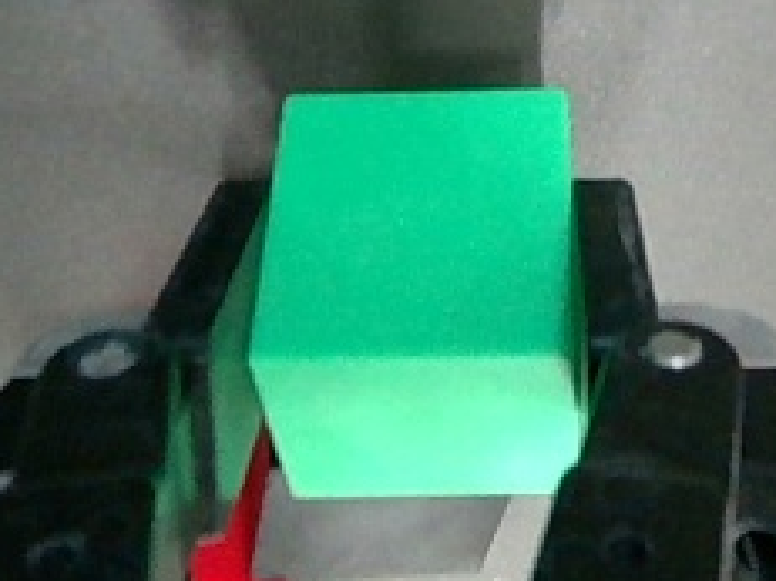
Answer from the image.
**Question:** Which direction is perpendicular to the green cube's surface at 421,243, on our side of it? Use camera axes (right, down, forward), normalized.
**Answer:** (-0.08, -0.53, -0.84)

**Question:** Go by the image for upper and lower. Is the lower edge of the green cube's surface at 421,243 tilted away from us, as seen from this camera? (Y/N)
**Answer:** N

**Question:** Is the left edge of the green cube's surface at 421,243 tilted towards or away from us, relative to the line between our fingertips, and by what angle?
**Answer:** 0 degrees

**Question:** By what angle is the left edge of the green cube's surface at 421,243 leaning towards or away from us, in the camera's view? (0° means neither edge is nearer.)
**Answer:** away by 4 degrees

